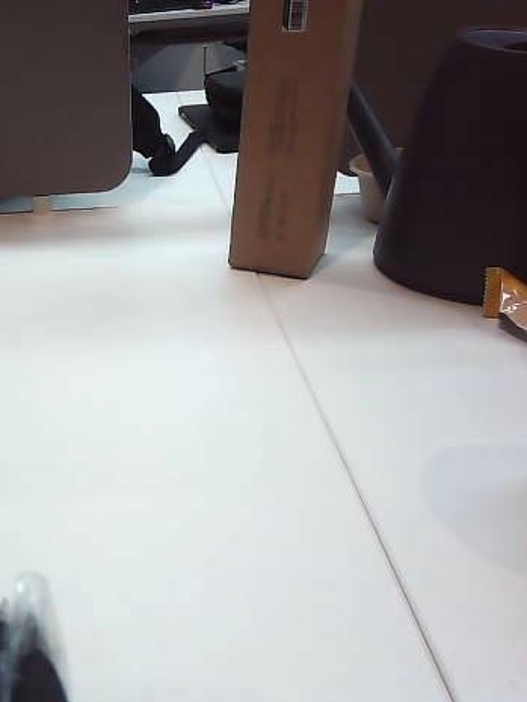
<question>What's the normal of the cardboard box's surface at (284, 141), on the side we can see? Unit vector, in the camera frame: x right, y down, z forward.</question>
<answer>[-0.30, 0.41, -0.86]</answer>
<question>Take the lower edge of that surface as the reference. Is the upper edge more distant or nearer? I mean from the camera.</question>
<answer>nearer</answer>
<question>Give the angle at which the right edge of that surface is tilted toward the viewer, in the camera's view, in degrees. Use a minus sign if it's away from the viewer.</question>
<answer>16</answer>
